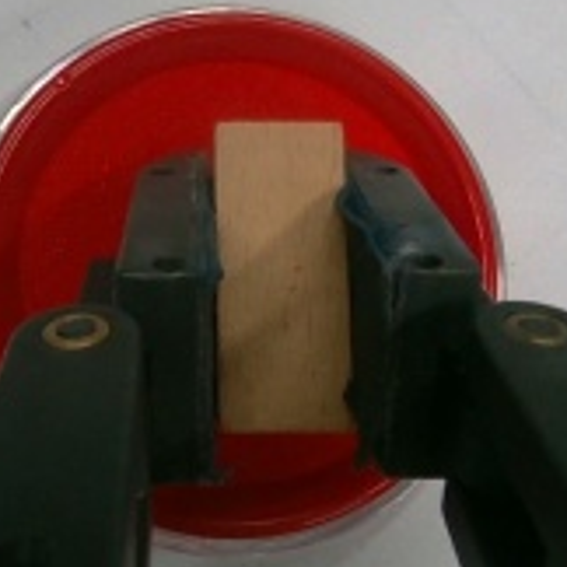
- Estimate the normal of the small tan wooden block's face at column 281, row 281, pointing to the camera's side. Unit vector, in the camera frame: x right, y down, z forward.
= (0.02, -0.01, -1.00)
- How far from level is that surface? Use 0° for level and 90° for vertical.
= 12°
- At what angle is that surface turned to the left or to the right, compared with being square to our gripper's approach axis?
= left by 3°
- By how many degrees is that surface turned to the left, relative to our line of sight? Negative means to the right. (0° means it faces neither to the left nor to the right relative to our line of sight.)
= -1
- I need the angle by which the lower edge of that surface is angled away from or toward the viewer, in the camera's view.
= toward by 1°
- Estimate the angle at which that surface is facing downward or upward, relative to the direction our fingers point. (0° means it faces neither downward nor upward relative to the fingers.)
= up by 19°
